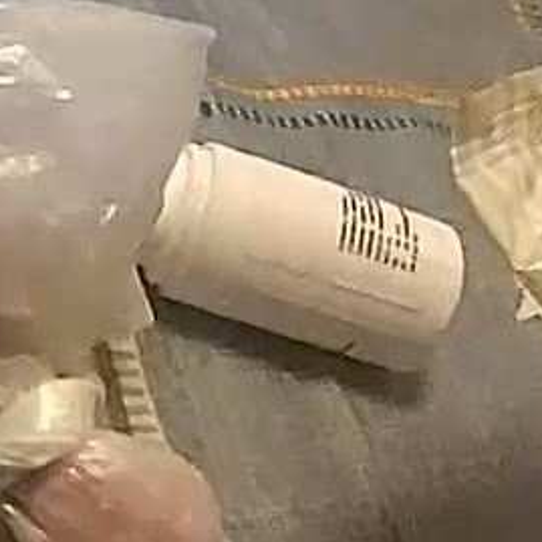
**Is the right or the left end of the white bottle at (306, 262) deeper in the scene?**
right

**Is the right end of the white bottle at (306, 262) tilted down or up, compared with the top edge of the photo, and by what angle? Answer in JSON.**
{"direction": "down", "degrees": 18}

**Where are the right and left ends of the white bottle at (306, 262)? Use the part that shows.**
(454, 311) and (155, 212)

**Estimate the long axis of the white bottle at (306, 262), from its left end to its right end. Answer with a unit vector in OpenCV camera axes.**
x=0.92, y=0.30, z=0.26

